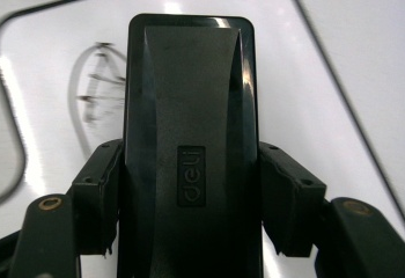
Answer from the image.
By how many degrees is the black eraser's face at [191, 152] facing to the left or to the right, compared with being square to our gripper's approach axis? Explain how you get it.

Normal (right, down, forward): [0.15, -0.15, -0.98]
Fingers: [-0.16, -0.31, 0.94]
Result: 1 degree left

